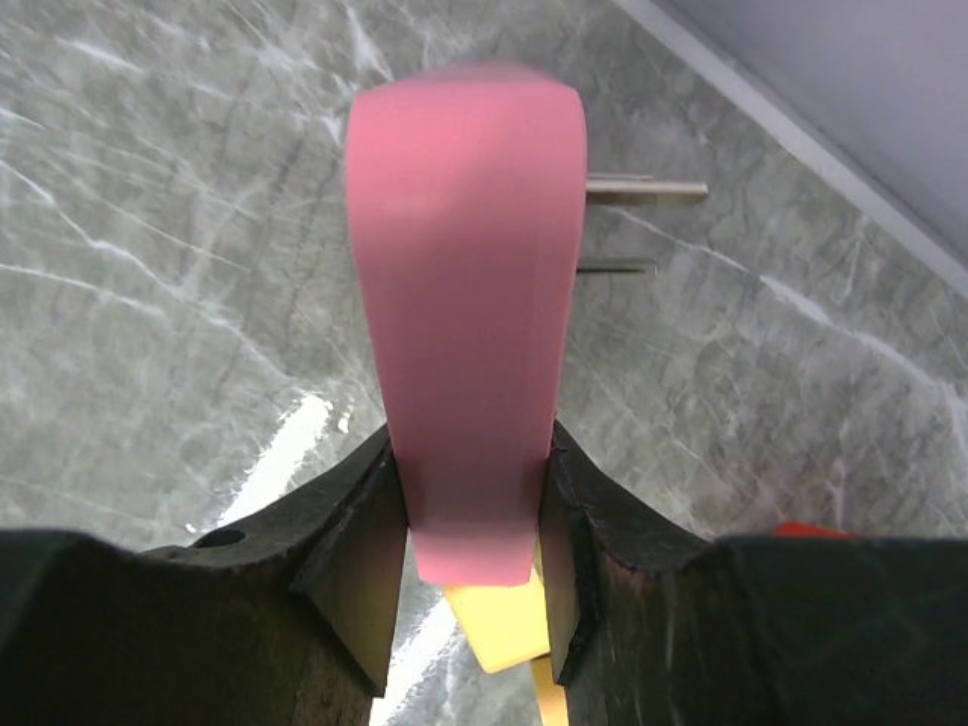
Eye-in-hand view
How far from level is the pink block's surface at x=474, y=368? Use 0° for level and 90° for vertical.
35 deg

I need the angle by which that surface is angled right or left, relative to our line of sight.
1 deg right

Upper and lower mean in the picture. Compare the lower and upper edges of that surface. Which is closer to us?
upper

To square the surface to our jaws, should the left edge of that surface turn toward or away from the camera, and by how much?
turn it 2 deg away from the camera

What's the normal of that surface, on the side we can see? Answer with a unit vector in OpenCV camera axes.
(0.02, 0.69, -0.72)

